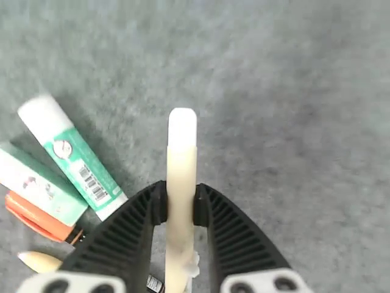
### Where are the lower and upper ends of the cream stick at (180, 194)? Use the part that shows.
(178, 292) and (181, 108)

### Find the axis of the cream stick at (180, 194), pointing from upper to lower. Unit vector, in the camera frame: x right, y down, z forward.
[-0.03, 0.98, 0.18]

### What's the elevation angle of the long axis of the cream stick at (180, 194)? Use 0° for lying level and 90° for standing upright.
4°

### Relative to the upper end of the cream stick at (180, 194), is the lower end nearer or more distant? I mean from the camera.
More distant

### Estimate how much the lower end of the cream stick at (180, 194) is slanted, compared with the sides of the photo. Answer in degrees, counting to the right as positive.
-1

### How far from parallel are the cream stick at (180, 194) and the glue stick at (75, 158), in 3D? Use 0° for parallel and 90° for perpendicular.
34°

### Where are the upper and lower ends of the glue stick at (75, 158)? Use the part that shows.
(31, 99) and (114, 211)

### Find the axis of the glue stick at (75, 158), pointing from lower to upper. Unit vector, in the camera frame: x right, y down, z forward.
[-0.53, -0.83, -0.16]

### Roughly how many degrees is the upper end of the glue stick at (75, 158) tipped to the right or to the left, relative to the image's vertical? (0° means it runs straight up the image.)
Left by 36°

